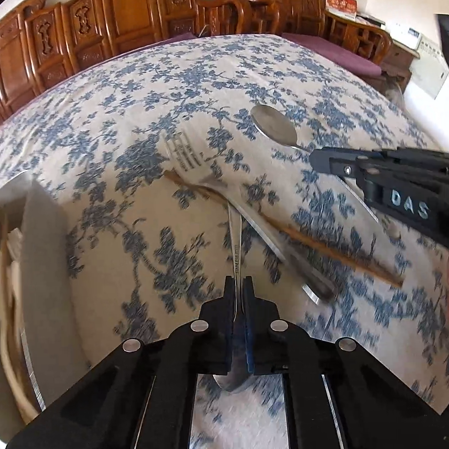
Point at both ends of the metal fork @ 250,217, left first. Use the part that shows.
164,139 and 334,298
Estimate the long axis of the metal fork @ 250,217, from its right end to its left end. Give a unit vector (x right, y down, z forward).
x=-0.64, y=-0.65, z=0.40
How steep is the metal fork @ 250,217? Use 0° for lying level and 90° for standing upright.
1°
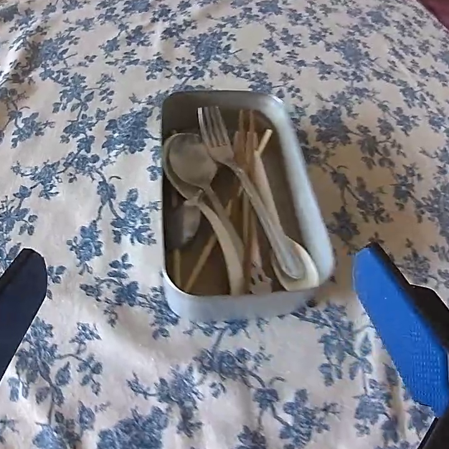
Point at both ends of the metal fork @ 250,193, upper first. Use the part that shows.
198,108 and 301,278
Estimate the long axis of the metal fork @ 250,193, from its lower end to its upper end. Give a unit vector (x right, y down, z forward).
x=-0.46, y=-0.84, z=0.30
